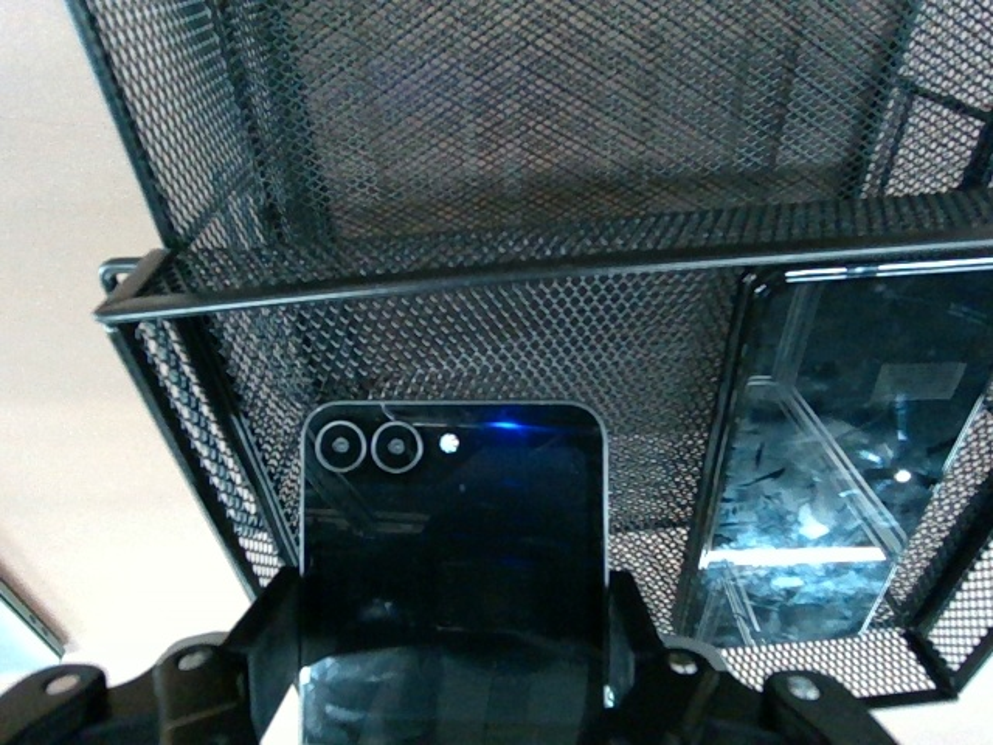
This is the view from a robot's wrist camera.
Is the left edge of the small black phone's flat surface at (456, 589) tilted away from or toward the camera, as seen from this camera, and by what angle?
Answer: 5 deg away
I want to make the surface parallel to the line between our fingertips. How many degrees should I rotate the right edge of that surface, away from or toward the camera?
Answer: Turn it 2 deg away from the camera
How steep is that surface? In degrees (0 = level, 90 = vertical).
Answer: 37 deg
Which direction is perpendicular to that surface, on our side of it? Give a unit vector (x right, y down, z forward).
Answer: x=-0.03, y=-0.02, z=-1.00
